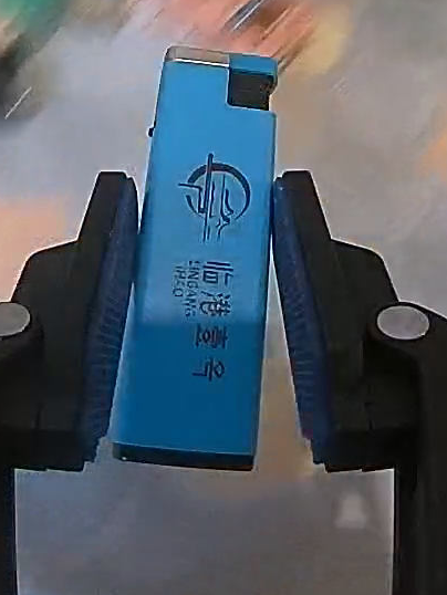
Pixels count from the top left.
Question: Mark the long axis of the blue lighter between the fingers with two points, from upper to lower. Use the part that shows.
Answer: (x=215, y=49) and (x=183, y=465)

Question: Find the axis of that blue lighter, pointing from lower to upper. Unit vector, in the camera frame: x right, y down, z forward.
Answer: [0.06, -0.96, 0.27]

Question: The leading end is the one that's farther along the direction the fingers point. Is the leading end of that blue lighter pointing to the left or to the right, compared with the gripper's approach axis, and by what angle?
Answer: 5° to the right

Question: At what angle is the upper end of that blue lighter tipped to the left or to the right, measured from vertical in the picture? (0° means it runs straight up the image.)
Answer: 4° to the right

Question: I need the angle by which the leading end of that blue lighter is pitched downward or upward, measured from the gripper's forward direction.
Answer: 36° upward

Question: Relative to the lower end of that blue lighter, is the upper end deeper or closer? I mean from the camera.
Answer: deeper

